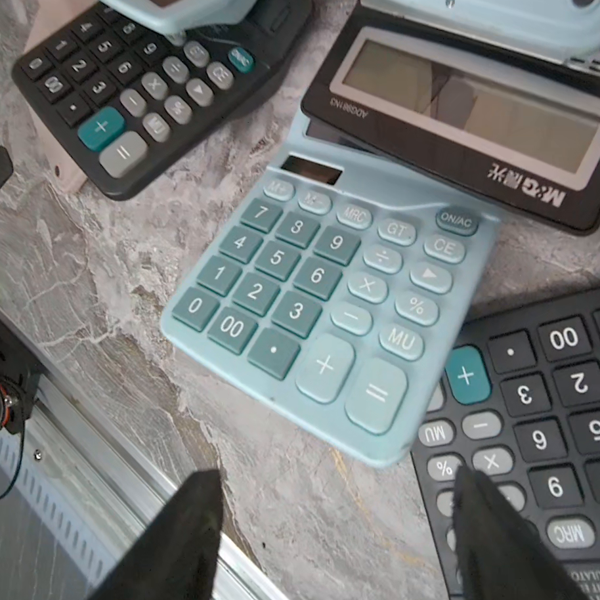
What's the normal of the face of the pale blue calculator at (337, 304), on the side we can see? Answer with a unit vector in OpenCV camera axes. [-0.24, -0.49, -0.84]
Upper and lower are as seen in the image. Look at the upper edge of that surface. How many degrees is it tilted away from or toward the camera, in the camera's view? 29 degrees away
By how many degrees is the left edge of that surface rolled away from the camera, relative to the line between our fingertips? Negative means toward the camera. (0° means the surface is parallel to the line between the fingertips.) 9
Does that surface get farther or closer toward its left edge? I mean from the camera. farther
